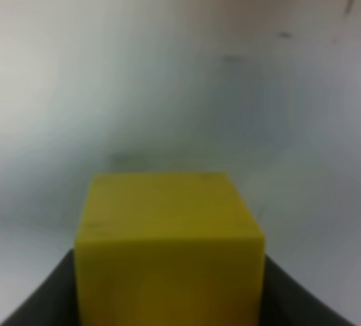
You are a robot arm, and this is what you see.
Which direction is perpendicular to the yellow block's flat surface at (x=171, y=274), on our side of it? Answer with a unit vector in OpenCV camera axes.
[0.20, 0.28, -0.94]
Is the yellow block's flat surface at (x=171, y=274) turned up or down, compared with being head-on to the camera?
Down
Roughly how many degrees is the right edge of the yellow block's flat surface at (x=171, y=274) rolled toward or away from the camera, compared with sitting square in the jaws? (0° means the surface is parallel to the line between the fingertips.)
5 deg away
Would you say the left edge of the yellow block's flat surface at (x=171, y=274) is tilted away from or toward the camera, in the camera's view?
Toward
